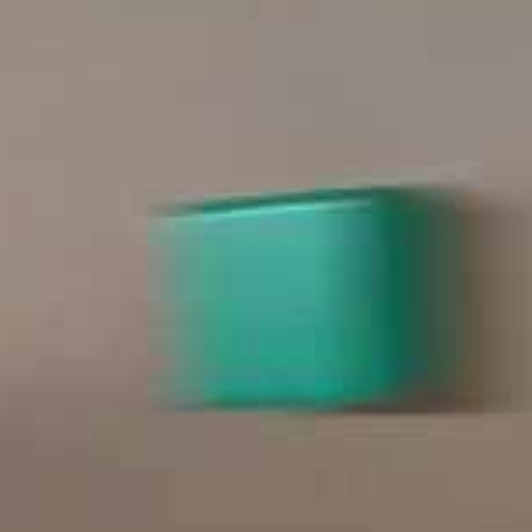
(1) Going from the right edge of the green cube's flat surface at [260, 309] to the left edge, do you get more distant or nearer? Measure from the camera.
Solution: More distant
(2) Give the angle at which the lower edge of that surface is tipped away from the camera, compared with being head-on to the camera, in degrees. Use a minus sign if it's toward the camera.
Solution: 3
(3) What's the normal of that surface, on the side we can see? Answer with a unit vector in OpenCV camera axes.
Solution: x=-0.44, y=0.02, z=-0.90
